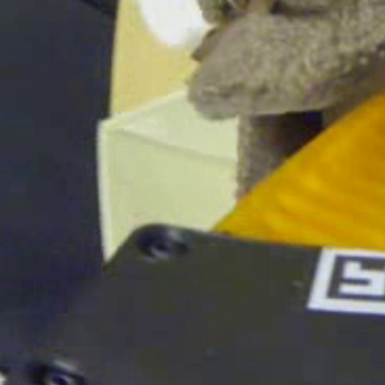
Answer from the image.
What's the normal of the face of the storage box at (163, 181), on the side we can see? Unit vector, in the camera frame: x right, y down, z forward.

x=0.59, y=-0.17, z=-0.79

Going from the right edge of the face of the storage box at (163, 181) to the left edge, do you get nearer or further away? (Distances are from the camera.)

nearer

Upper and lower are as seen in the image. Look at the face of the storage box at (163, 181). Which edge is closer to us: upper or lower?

the lower edge

